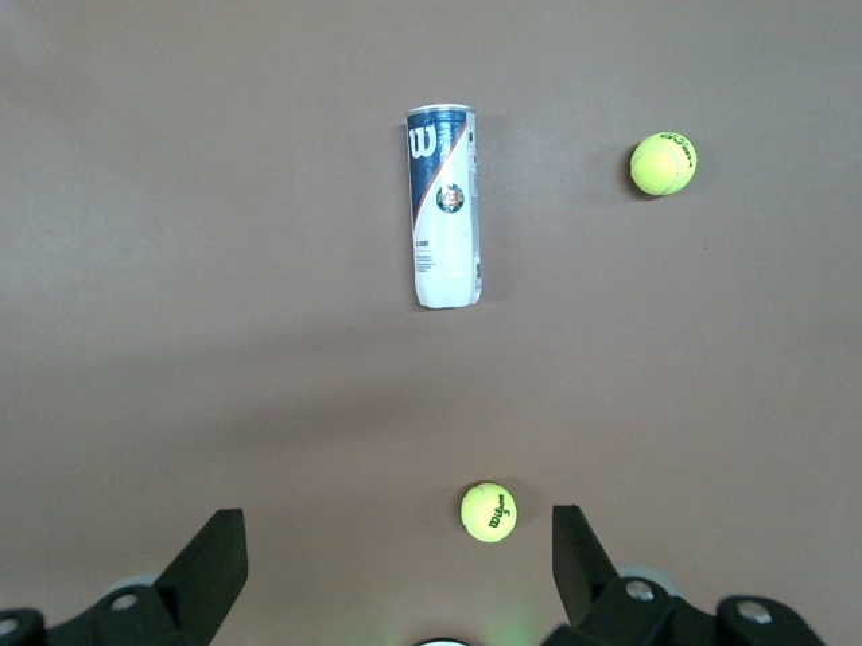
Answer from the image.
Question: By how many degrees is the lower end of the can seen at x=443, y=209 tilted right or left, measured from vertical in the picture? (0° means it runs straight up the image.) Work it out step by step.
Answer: Ends: lower x=449, y=307; upper x=437, y=104
Result: 3° right

